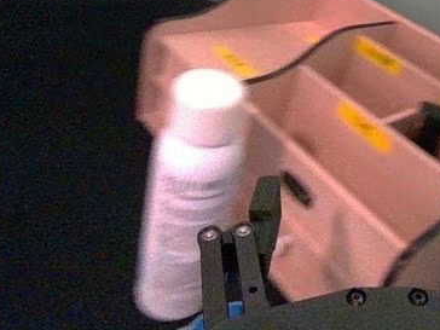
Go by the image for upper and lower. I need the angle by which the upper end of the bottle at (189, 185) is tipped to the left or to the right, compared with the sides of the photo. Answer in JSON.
{"direction": "right", "degrees": 14}
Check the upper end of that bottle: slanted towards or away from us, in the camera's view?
Towards
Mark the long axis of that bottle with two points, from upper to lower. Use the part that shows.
(218, 71) and (155, 319)
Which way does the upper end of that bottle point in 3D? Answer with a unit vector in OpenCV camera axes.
x=0.19, y=-0.78, z=-0.60
